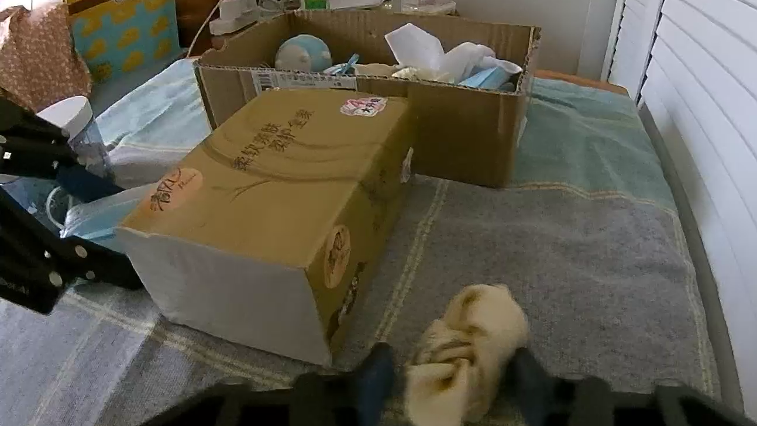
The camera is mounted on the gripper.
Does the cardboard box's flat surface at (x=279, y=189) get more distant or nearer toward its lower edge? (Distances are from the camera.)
Nearer.
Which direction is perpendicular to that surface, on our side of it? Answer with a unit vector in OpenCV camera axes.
(-0.04, -0.76, -0.65)
